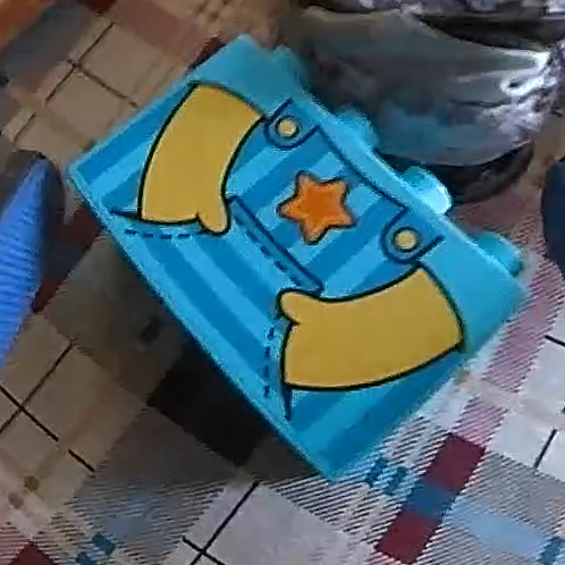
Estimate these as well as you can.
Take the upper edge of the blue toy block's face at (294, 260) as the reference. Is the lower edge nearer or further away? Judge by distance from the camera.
Nearer.

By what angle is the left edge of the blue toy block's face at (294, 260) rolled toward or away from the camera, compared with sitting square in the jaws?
8° away.

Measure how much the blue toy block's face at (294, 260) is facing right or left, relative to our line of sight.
8° left.

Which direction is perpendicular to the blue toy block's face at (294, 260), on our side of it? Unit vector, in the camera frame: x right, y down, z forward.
[-0.15, -0.21, -0.97]

